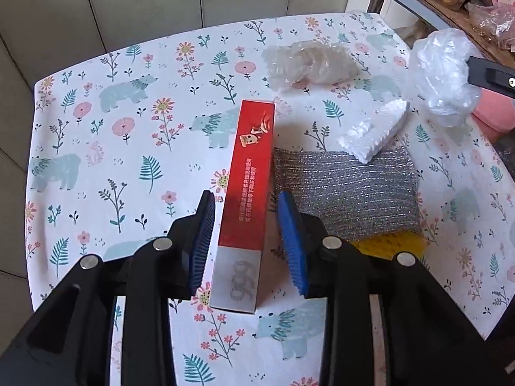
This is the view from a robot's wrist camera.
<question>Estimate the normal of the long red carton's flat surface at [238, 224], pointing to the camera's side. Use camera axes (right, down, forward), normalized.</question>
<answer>[0.07, -0.40, -0.92]</answer>
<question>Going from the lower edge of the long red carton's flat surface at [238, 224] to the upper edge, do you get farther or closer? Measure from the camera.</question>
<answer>Farther</answer>
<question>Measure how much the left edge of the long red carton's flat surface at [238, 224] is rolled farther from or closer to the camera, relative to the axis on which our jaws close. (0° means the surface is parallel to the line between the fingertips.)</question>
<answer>Closer to the camera by 1 degree</answer>
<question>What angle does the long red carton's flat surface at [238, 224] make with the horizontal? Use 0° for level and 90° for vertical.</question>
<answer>1 degree</answer>
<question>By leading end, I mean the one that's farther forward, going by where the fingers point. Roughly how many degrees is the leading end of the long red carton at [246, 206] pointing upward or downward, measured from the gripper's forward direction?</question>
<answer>Upward by 38 degrees</answer>
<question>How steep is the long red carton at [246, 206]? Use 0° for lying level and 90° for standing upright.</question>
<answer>1 degree</answer>
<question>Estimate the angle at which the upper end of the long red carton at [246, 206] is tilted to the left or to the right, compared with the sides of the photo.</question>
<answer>To the right by 7 degrees</answer>
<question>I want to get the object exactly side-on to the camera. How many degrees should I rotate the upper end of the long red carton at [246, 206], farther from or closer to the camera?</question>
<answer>Turn it closer to the camera by 25 degrees</answer>
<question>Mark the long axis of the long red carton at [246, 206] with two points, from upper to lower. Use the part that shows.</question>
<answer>[258, 101] and [233, 311]</answer>
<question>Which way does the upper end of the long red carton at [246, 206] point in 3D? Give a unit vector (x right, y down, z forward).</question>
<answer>[0.09, -0.91, 0.40]</answer>
